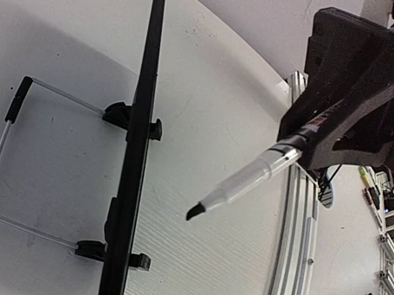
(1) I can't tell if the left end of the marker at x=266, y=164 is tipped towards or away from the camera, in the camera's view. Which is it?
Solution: towards the camera
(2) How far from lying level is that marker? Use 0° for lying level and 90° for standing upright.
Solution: 27 deg
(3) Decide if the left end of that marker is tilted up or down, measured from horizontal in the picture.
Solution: down
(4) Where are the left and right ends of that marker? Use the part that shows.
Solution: x=187, y=220 and x=342, y=103
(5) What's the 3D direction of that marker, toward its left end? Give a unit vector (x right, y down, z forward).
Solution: (-0.80, 0.49, -0.35)
